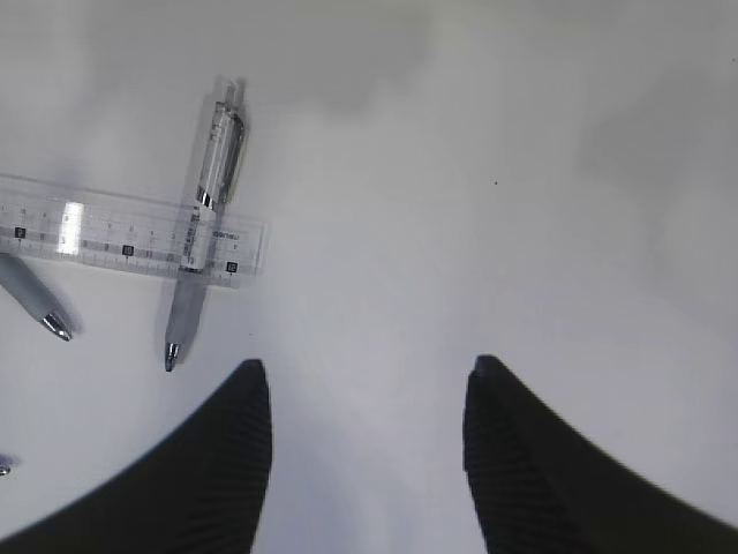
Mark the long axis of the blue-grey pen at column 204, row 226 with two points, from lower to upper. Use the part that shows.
column 169, row 371 and column 237, row 83
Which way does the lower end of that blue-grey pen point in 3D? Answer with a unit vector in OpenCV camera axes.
[-0.25, 0.96, 0.13]
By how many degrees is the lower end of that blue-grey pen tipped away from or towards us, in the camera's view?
7 degrees away.
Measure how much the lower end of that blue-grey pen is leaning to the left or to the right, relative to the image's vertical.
13 degrees left.
